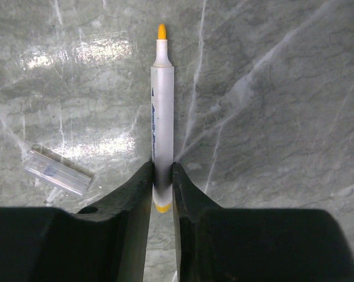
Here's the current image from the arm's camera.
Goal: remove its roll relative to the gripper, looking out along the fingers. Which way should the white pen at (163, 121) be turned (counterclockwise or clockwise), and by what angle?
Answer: Turn it 1° CCW
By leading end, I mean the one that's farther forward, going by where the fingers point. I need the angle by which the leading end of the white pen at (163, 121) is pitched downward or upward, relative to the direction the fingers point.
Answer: 59° up
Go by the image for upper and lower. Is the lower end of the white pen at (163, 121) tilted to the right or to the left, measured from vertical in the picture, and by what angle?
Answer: 0°
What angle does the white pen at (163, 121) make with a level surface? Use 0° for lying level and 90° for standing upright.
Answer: 4°
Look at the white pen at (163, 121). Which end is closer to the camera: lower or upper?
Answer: Upper
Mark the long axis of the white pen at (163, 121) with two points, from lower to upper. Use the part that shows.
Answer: (163, 212) and (162, 24)
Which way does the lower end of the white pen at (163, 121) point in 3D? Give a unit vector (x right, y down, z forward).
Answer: [-0.01, 0.94, 0.33]
